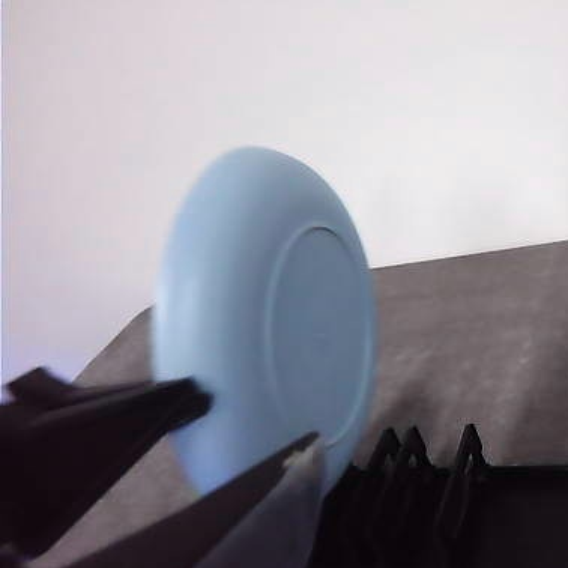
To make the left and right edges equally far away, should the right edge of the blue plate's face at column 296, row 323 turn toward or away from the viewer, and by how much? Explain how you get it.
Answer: Normal (right, down, forward): [0.84, -0.03, -0.54]
Result: Turn it toward the viewer by 58 deg.
